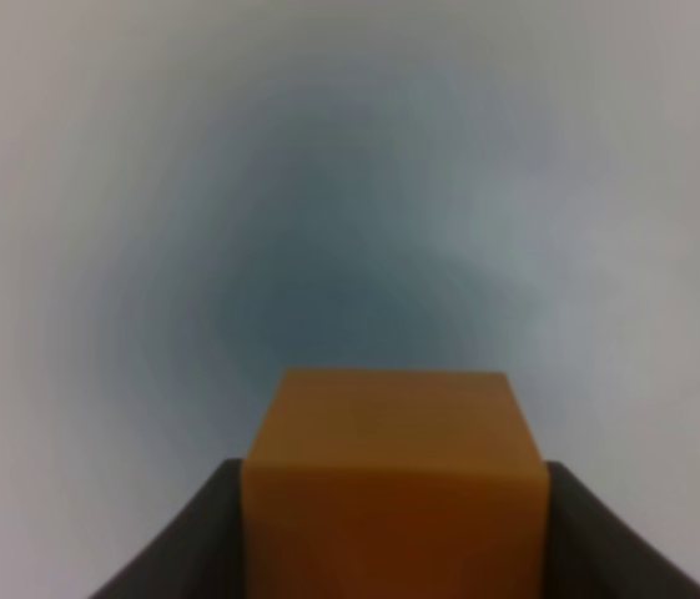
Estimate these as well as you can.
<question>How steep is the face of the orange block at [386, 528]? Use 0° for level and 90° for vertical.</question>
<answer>1 degree</answer>
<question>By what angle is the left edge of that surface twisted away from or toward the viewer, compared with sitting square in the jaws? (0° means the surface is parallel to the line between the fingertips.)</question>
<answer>2 degrees away from the viewer</answer>
